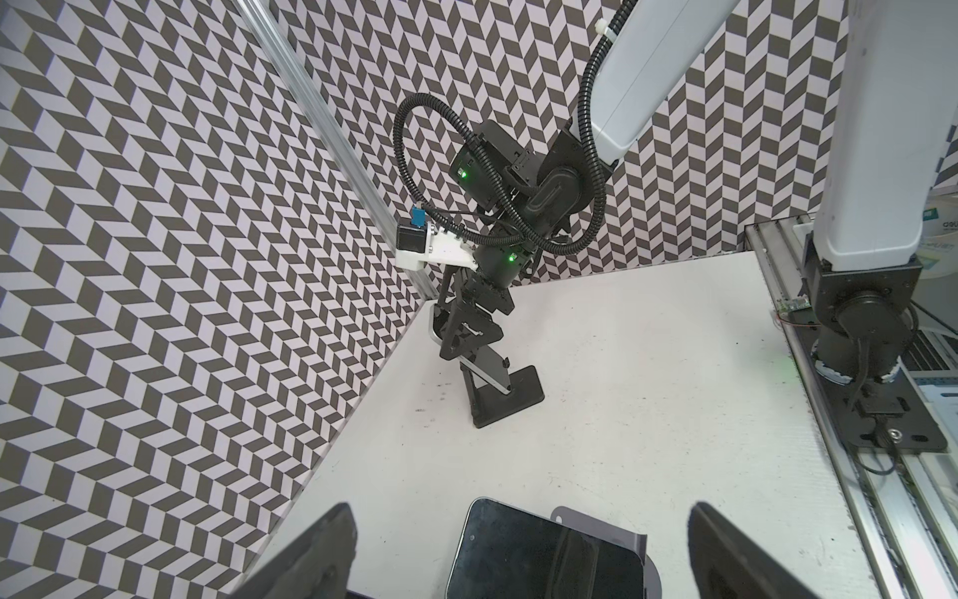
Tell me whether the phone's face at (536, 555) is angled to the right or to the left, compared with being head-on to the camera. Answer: right
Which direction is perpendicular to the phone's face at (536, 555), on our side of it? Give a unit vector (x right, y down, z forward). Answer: (0.17, -0.59, -0.79)
